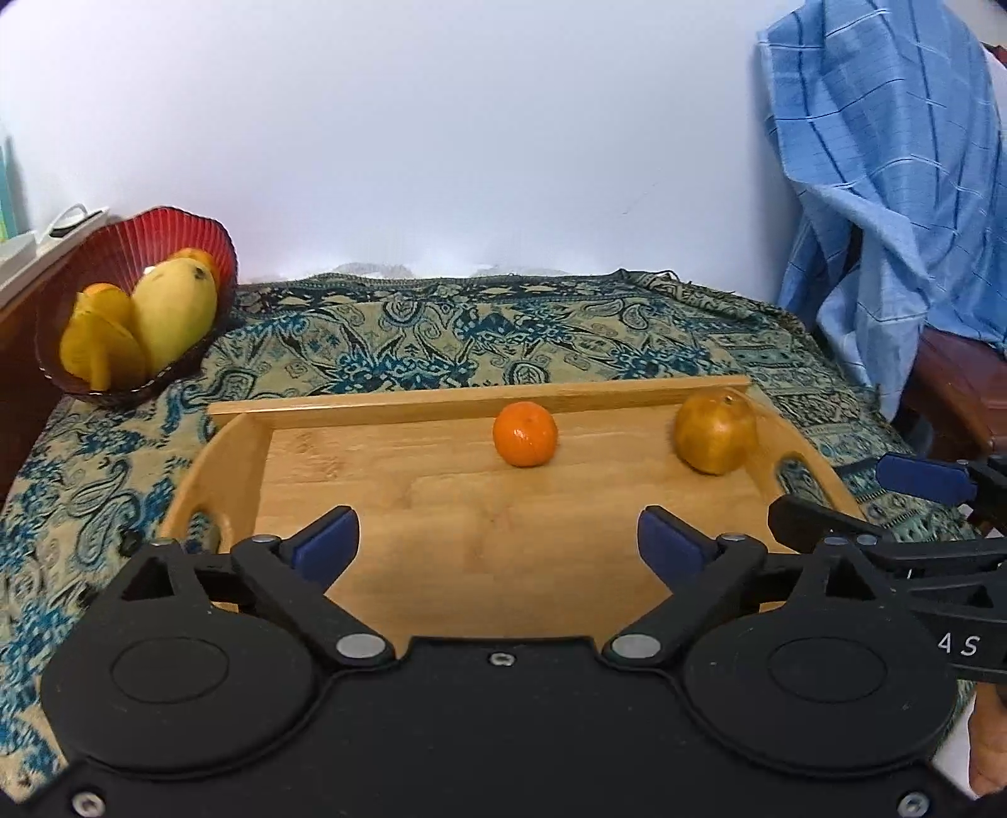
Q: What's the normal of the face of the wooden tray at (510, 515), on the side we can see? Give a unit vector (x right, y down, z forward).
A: (0.08, -0.74, -0.67)
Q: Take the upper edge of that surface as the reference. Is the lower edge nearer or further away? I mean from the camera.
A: Nearer.
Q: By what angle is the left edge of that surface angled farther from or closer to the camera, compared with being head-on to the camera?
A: 6° closer to the camera.
